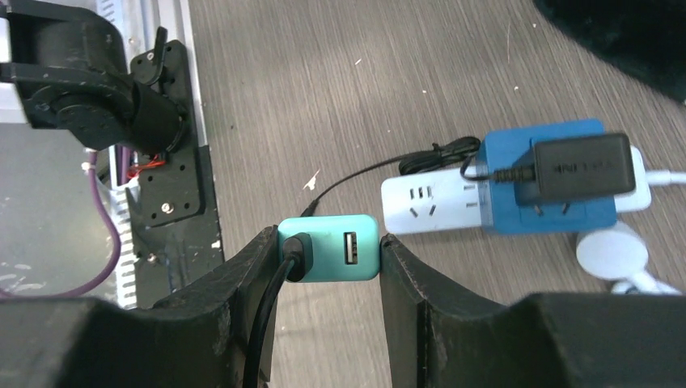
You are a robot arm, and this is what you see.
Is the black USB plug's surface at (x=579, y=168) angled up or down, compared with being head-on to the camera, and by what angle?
9 deg up

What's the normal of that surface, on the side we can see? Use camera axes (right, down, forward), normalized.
[-0.33, -0.09, -0.94]

